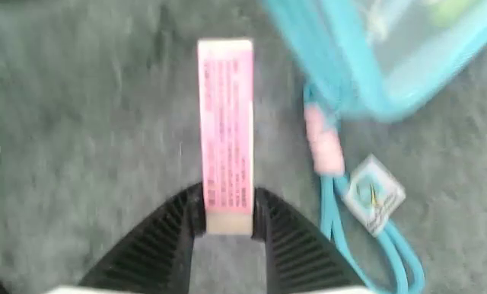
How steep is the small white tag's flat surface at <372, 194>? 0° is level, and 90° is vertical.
1°
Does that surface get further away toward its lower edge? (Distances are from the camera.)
yes
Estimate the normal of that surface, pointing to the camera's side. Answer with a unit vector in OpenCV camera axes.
[0.06, 0.28, -0.96]
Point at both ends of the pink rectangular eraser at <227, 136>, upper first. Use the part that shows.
<226, 39> and <229, 235>
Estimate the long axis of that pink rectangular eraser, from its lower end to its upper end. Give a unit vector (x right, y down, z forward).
[0.00, -0.88, -0.47]
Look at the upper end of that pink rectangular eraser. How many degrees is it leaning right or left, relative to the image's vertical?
left by 1°
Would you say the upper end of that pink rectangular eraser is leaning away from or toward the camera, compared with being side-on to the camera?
toward
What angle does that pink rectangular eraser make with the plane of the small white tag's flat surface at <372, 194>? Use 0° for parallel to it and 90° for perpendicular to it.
12°
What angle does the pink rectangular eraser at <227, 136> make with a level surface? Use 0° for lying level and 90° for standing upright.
12°
